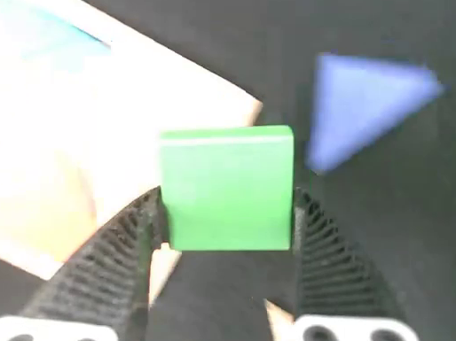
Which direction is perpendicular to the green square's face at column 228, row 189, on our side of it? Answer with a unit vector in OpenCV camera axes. (-0.03, 0.30, -0.95)
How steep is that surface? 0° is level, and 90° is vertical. 6°
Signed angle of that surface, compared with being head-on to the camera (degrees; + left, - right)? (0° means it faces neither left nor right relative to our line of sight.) 2
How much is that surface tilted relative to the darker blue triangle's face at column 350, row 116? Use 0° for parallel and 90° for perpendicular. 12°
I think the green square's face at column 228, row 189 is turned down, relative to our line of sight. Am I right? yes
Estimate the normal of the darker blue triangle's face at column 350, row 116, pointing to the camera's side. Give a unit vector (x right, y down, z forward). (-0.07, 0.10, -0.99)
